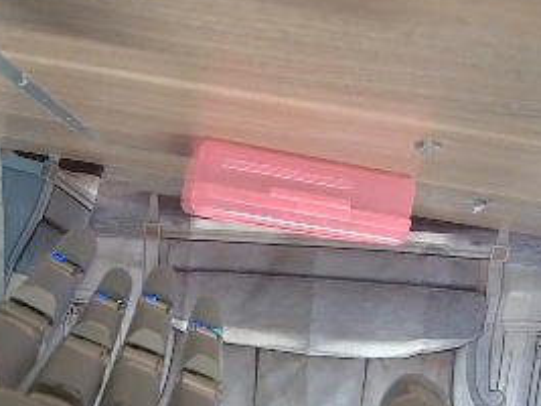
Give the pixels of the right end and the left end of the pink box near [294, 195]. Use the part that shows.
[412, 217] and [185, 175]

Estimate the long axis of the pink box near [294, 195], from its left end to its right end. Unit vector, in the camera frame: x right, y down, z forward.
[0.95, 0.17, 0.26]

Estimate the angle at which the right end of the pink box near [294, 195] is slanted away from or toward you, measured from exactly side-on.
19° away

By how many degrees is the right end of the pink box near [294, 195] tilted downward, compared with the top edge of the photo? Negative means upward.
10

